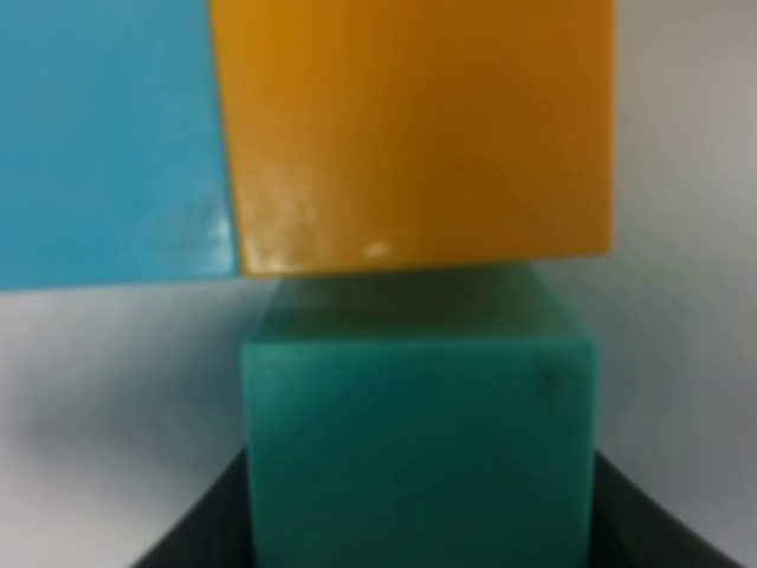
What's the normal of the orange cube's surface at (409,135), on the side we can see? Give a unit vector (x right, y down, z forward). (-0.06, 0.20, -0.98)
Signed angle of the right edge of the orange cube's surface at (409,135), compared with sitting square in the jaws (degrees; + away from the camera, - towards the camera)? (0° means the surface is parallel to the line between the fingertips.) -5
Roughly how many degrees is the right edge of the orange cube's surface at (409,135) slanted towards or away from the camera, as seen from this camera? Towards the camera by 1 degree.
